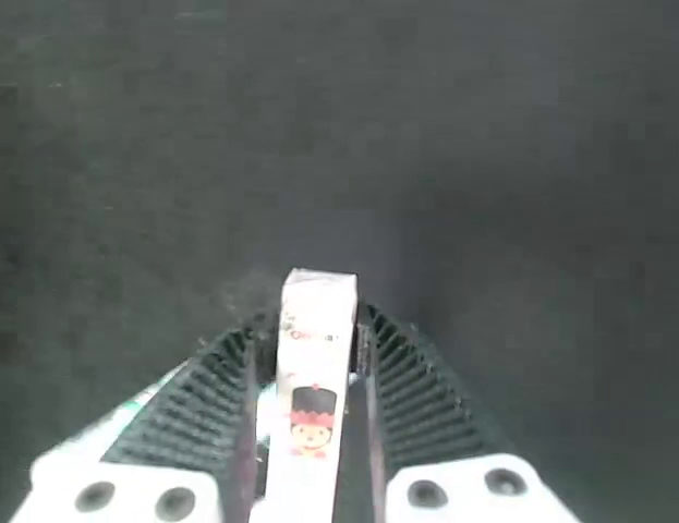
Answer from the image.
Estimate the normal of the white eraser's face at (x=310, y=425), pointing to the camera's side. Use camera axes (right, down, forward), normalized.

x=-0.05, y=0.32, z=-0.95

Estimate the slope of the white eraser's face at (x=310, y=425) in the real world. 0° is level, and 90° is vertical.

9°

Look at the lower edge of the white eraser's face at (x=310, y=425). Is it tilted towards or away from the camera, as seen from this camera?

Away

